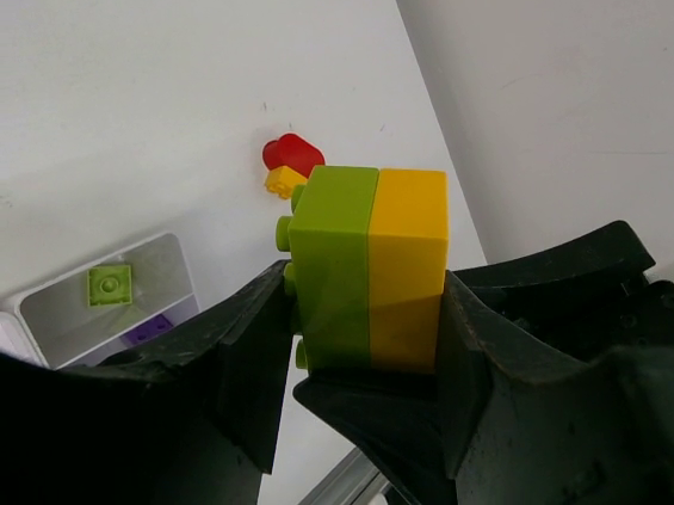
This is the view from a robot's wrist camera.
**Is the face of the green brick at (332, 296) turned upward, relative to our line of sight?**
No

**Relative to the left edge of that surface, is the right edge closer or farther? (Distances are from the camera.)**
Closer

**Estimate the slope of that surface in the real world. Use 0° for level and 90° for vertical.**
63 degrees

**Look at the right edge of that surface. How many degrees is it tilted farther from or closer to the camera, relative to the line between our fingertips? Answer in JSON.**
{"direction": "closer", "degrees": 5}

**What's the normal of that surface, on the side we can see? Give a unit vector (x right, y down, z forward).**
[-0.17, 0.61, -0.77]

